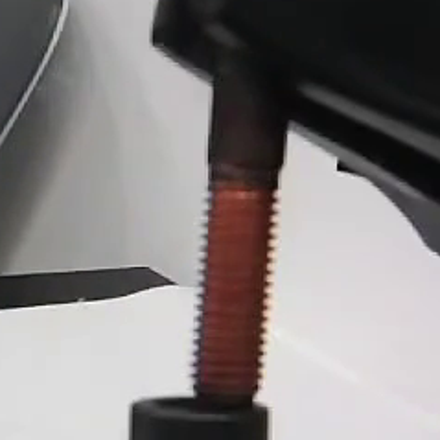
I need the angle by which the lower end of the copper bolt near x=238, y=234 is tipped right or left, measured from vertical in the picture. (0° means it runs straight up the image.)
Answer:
left by 5 degrees
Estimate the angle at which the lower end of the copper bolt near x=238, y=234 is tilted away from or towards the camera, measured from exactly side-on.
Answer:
away from the camera by 7 degrees
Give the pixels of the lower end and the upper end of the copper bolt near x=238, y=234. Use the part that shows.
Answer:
x=224, y=404 and x=253, y=55
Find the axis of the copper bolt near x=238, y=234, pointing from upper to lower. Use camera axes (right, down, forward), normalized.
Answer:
(-0.07, 0.99, 0.10)
